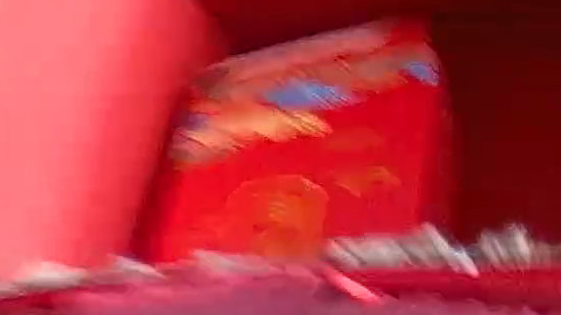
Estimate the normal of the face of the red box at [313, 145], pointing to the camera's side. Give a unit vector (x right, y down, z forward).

(-0.39, -0.64, -0.67)

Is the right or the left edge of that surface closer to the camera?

The right edge

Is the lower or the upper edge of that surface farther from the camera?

The upper edge

